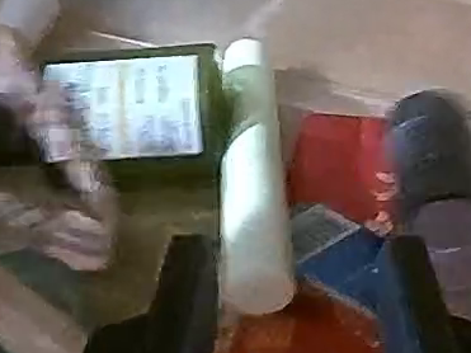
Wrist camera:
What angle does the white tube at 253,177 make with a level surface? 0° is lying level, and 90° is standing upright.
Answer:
7 deg.
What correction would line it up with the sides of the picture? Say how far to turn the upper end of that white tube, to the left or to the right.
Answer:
Turn it right by 2 deg.
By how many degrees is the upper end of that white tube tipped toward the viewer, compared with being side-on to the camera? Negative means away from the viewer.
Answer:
-46
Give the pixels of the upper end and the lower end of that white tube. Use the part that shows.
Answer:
248,39 and 258,314
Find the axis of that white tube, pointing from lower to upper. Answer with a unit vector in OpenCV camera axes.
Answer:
[-0.01, -0.71, 0.70]
